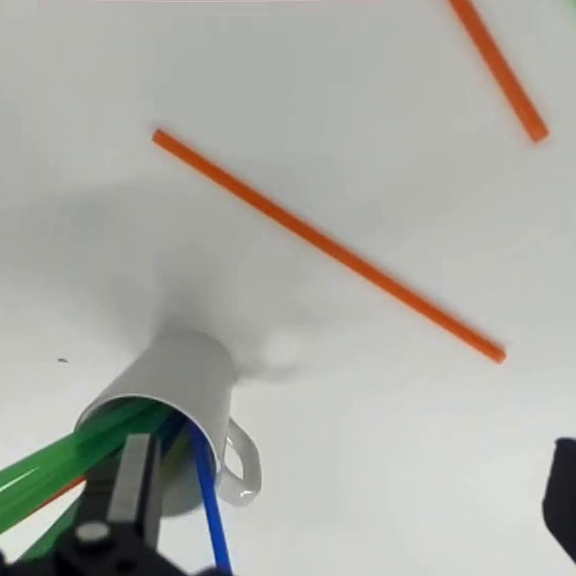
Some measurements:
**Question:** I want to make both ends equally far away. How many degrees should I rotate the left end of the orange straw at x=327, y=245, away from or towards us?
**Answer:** turn it away from us by 7 degrees

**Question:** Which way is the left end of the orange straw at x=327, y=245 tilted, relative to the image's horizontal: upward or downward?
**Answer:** upward

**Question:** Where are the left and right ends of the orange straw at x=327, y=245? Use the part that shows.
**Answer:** x=153, y=134 and x=504, y=358

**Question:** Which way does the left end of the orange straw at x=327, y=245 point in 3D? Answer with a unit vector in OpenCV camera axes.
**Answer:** [-0.84, -0.53, -0.10]

